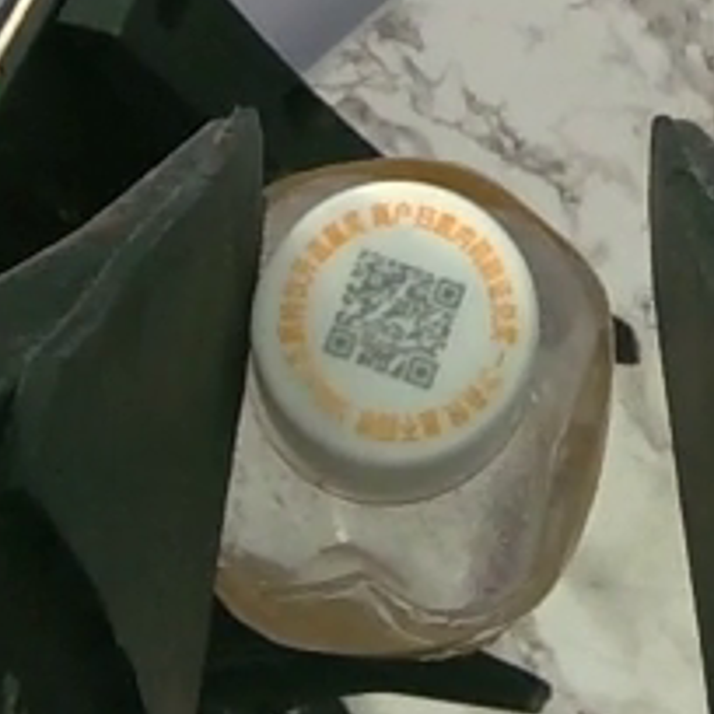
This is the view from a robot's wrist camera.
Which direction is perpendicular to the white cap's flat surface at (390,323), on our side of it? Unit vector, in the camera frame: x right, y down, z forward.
x=-0.07, y=-0.06, z=-1.00
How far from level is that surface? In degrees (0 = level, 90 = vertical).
28 degrees.
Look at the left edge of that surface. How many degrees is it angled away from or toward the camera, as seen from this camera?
Away by 3 degrees.
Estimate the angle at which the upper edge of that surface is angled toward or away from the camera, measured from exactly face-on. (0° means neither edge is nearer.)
Away by 5 degrees.
